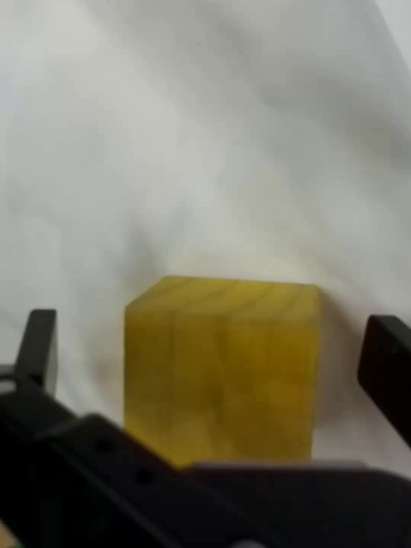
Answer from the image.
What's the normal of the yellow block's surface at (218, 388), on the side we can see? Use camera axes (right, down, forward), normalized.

(-0.21, 0.17, -0.96)

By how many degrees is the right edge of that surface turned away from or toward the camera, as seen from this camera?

12° toward

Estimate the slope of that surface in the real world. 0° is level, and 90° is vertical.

1°

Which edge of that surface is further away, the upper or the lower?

Lower

